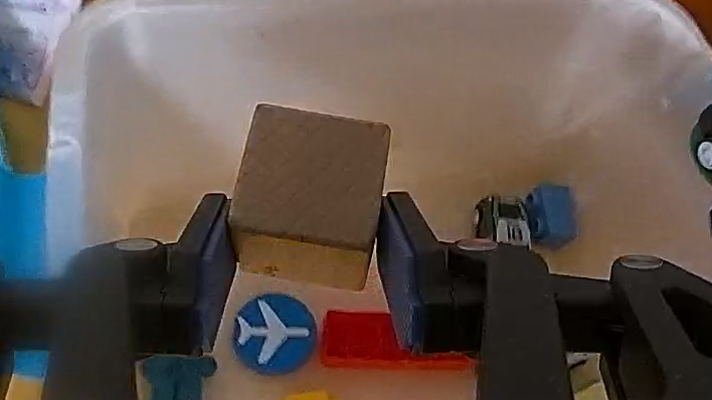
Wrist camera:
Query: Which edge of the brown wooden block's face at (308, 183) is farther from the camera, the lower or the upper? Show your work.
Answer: Normal (right, down, forward): [0.10, -0.45, -0.89]
Result: The upper edge.
